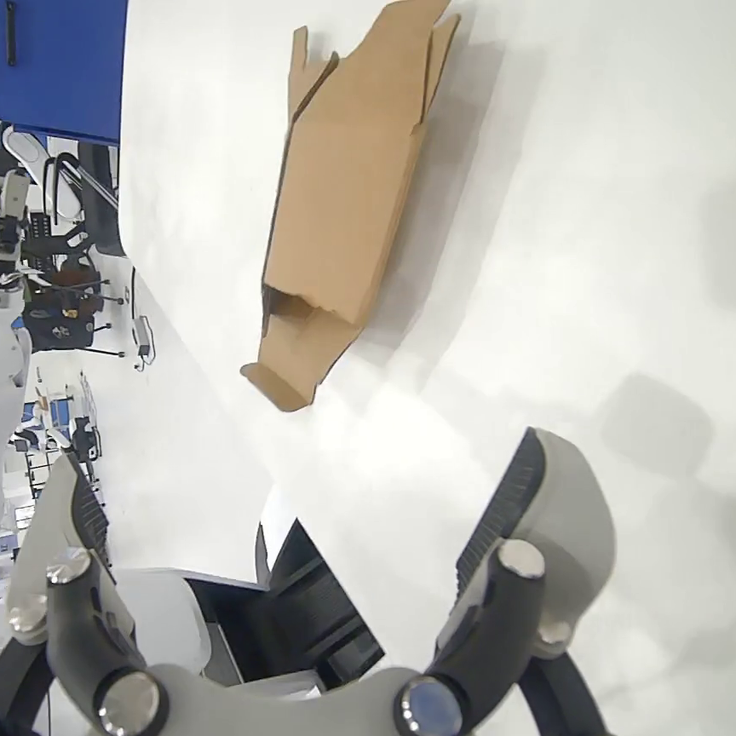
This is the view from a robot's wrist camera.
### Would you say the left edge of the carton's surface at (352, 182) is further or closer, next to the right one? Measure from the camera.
Further.

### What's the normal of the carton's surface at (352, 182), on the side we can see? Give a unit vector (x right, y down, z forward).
x=-0.63, y=0.00, z=-0.77

